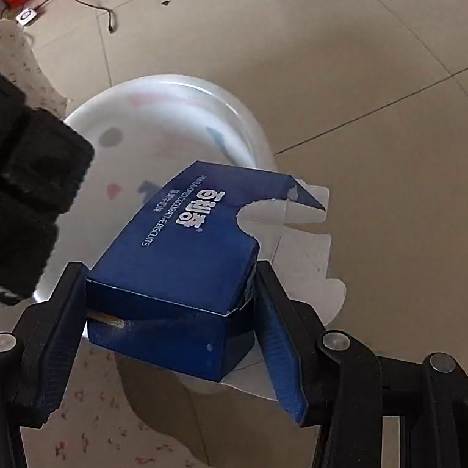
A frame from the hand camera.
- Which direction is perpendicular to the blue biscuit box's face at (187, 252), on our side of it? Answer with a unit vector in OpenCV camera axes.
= x=0.02, y=-0.79, z=-0.62
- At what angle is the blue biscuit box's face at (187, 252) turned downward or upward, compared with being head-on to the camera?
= up by 49 deg
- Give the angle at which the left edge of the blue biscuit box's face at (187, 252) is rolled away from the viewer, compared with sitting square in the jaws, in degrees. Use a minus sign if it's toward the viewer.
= 4
